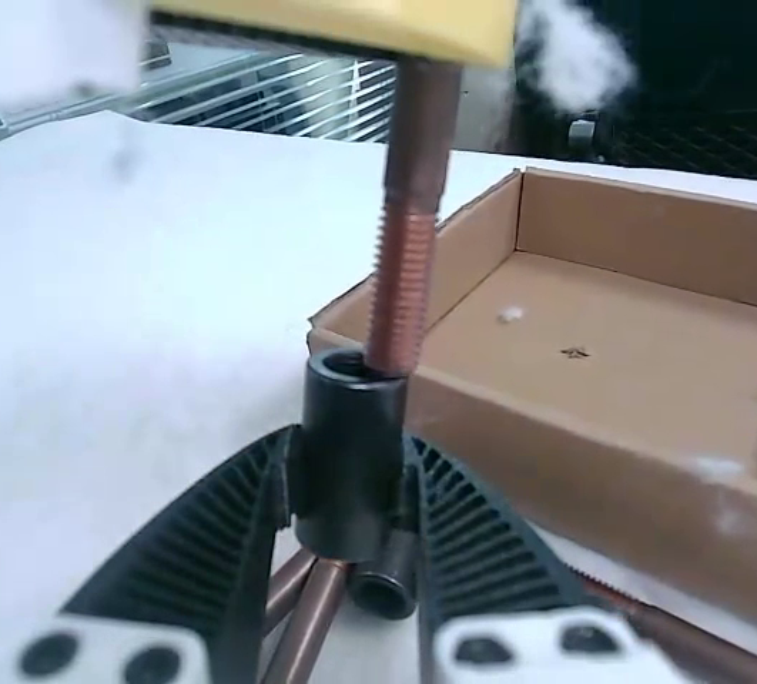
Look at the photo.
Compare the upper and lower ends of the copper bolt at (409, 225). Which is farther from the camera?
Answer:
lower
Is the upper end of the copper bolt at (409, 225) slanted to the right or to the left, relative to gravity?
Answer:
right
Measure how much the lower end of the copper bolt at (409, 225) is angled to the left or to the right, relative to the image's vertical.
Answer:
left by 6°
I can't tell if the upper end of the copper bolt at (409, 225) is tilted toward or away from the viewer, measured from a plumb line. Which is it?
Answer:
away
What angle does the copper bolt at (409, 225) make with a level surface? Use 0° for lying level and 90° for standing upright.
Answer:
72°
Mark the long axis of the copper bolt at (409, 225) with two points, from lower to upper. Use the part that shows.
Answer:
(393, 376) and (428, 59)
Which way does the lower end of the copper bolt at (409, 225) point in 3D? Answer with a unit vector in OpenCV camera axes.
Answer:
(-0.09, 0.93, 0.35)
